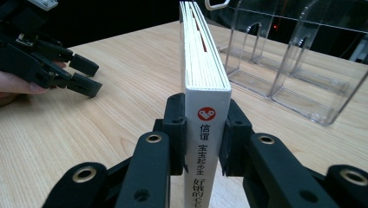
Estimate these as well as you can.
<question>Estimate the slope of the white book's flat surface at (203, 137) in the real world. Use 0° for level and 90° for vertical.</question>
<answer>83 degrees.</answer>
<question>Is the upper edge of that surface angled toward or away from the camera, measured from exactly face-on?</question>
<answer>Toward.</answer>
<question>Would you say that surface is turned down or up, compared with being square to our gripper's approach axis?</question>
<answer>Down.</answer>
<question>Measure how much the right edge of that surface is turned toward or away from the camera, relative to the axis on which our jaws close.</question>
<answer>1 degree away.</answer>
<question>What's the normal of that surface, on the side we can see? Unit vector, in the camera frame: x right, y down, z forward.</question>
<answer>[0.02, 0.51, -0.86]</answer>
